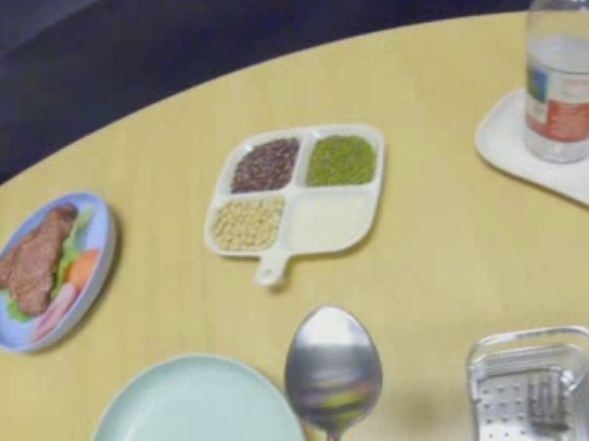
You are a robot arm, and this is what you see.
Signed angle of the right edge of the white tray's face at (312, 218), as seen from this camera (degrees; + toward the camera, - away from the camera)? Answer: 21
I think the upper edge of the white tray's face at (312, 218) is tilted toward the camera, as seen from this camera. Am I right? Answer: No
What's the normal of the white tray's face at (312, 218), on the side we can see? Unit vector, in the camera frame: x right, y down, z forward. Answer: [-0.32, -0.57, -0.76]
